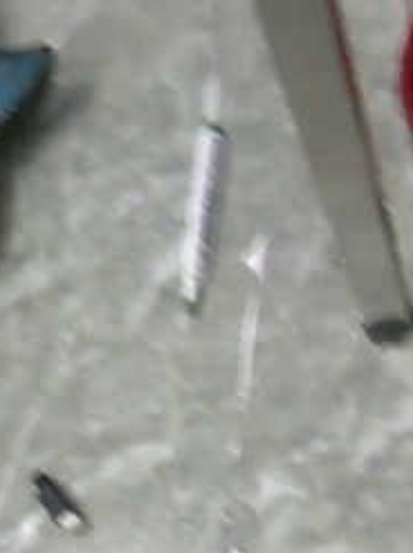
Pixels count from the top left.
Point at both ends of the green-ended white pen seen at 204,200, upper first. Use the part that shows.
218,77 and 191,313
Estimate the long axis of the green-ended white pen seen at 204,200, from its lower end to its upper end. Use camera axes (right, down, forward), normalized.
(0.07, -0.88, 0.48)
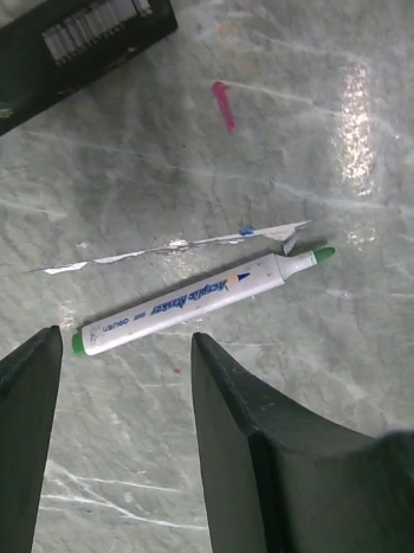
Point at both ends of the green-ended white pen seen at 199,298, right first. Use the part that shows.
333,246 and 72,347
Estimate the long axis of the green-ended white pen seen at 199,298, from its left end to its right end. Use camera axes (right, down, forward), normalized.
(0.91, -0.37, -0.19)
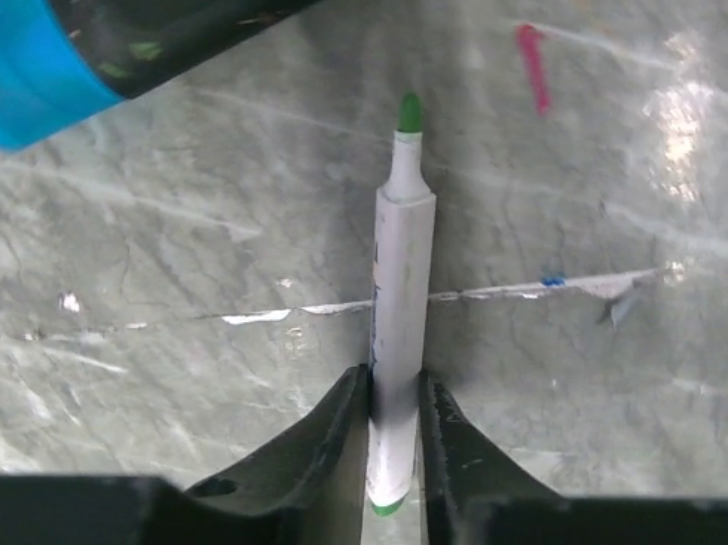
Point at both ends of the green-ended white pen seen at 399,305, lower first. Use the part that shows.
386,514 and 413,94
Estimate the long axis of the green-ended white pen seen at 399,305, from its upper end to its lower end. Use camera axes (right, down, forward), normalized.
(-0.03, 0.90, 0.43)
